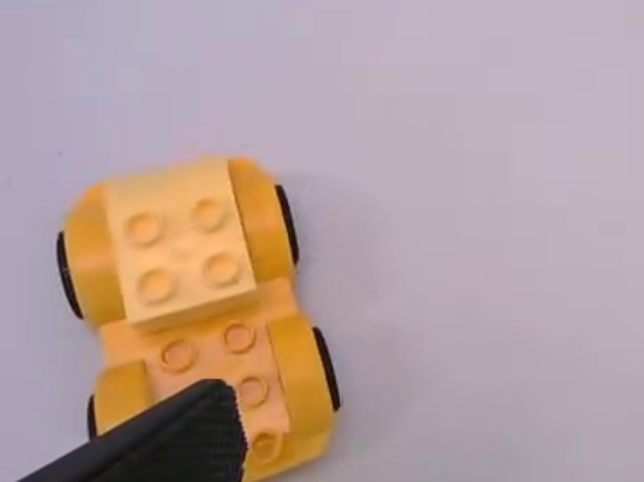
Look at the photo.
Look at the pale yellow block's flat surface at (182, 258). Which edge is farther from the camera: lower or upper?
the upper edge
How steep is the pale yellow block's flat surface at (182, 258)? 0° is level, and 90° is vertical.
2°
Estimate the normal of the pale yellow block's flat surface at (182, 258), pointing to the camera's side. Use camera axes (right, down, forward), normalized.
x=0.05, y=-0.30, z=-0.95
